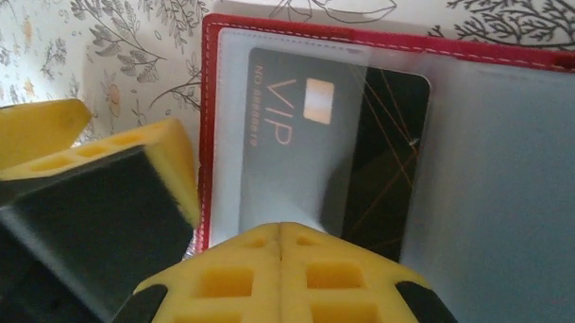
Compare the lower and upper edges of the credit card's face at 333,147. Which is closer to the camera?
The upper edge
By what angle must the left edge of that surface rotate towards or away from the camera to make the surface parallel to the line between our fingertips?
Turn it towards the camera by 40°
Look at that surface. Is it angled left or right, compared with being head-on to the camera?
Left
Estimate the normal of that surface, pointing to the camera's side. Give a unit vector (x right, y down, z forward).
(-0.62, 0.25, -0.74)
